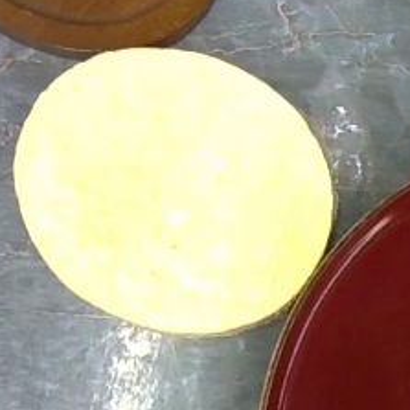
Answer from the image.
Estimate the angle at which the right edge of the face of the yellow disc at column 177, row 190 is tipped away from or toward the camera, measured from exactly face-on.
toward by 3 degrees
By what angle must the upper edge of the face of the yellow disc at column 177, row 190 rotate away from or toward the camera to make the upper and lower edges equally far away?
turn it toward the camera by 11 degrees
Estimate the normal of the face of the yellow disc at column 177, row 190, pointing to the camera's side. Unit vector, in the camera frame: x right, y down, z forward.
(-0.02, -0.17, -0.99)
